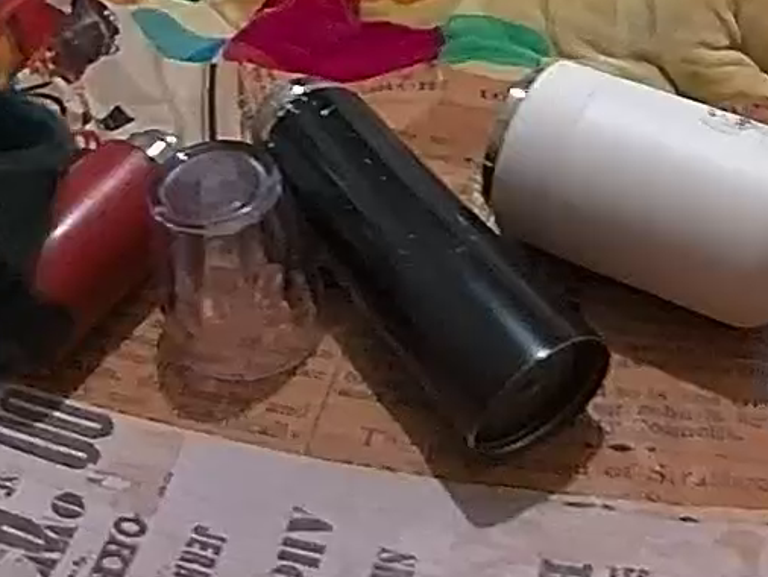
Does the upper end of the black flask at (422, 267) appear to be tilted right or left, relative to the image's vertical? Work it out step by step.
Ends: upper (287, 98); lower (560, 432)
Result: Left.
